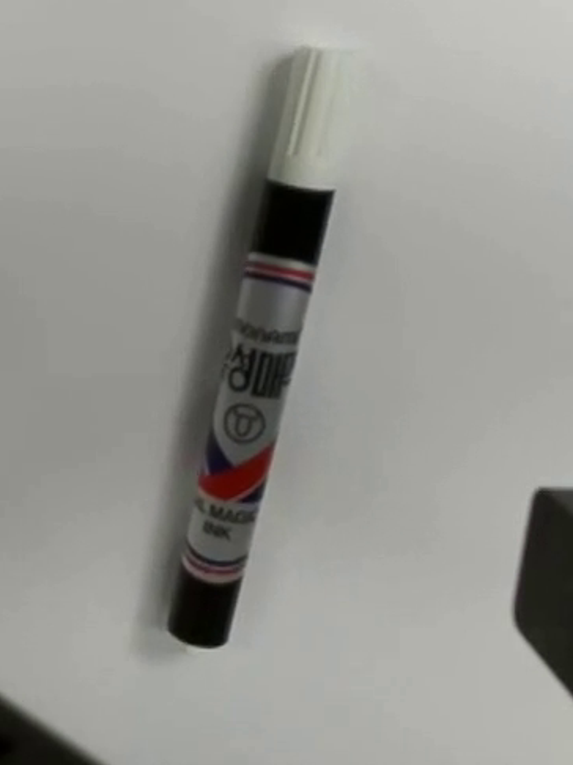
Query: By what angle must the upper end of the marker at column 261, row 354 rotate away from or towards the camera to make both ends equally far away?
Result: turn it away from the camera by 17°
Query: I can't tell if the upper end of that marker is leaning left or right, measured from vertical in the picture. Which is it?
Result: right
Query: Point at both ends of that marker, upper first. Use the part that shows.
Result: column 331, row 51 and column 194, row 645
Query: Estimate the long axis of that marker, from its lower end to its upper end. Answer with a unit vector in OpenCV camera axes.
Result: [0.21, -0.93, -0.30]
